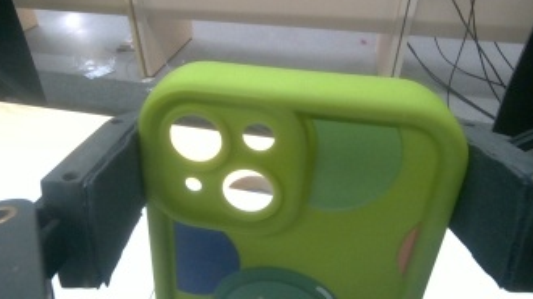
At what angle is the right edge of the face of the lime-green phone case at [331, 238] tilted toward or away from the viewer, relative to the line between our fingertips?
toward by 7 degrees
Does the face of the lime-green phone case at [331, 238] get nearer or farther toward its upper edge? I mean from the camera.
nearer
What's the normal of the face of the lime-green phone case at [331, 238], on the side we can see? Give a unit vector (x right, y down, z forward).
x=-0.08, y=0.42, z=-0.91
